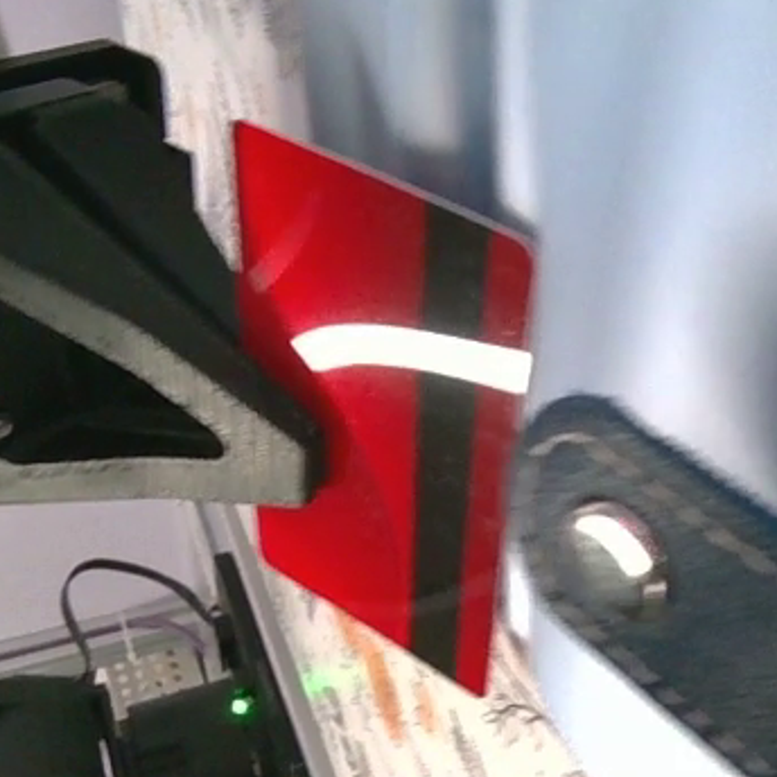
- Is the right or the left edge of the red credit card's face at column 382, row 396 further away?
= The left edge
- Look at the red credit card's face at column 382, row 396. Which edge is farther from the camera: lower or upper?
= The lower edge
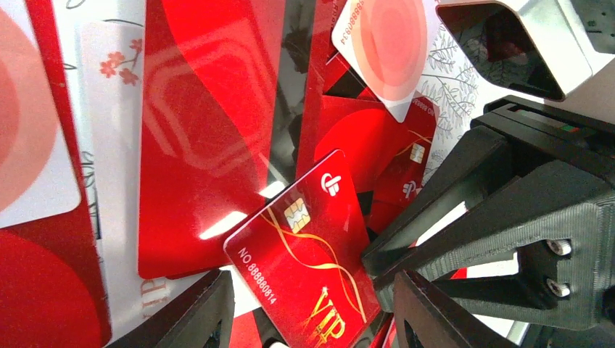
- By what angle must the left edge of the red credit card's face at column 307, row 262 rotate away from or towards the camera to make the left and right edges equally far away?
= Turn it 43 degrees away from the camera
